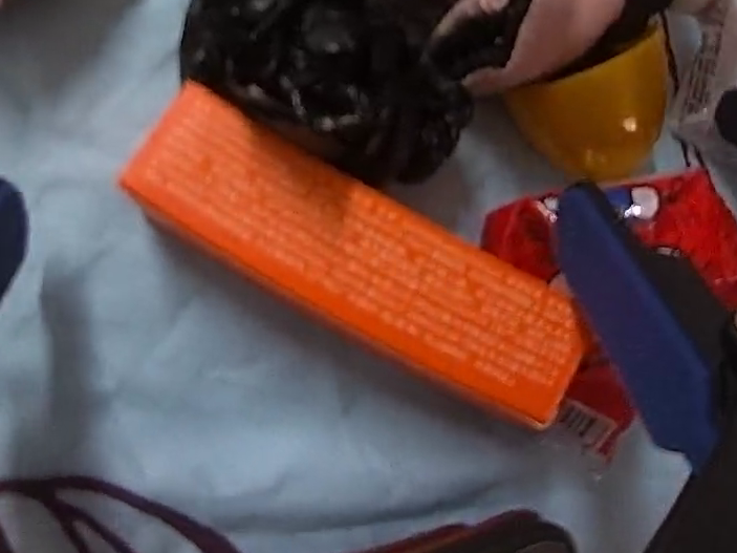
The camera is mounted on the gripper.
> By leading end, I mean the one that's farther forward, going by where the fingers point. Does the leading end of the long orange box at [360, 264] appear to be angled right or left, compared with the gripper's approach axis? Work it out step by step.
Ends: left [147, 133]; right [580, 377]
Axis, right to left (right, down, forward): [-0.85, -0.50, -0.17]
Fingers: [-0.12, -0.62, 0.78]
Result: left
